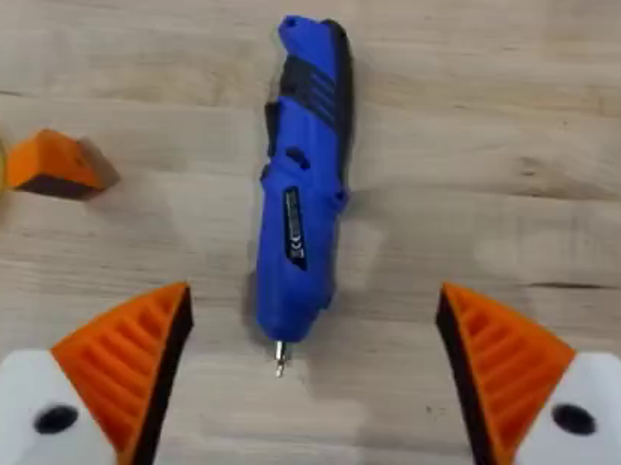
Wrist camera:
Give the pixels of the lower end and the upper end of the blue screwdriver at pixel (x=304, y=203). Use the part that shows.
(x=289, y=376) and (x=320, y=18)
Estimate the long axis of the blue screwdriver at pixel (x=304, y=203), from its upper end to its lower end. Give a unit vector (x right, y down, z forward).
x=-0.09, y=0.99, z=-0.05
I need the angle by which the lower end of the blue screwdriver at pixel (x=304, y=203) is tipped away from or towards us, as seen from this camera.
Towards us by 7°
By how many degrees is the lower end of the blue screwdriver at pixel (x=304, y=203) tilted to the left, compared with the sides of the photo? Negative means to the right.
5
